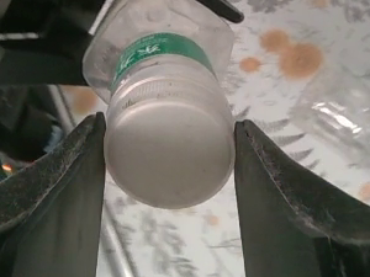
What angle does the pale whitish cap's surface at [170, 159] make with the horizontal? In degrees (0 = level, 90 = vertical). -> 63°
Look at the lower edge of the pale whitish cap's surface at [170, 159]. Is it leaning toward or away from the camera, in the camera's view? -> away from the camera
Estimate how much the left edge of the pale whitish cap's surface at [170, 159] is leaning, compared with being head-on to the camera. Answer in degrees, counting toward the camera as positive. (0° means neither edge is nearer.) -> -1
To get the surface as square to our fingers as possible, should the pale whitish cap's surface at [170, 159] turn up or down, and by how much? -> turn it down by 24°
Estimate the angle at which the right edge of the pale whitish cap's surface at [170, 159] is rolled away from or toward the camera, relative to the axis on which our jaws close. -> 0°
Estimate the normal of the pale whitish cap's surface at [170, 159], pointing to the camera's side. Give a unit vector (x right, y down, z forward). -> (0.01, 0.57, -0.82)
